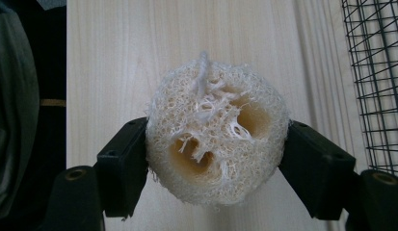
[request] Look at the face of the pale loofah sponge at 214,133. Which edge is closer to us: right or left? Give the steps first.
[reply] Normal (right, down, forward): x=0.07, y=0.08, z=-0.99
Result: The left edge.
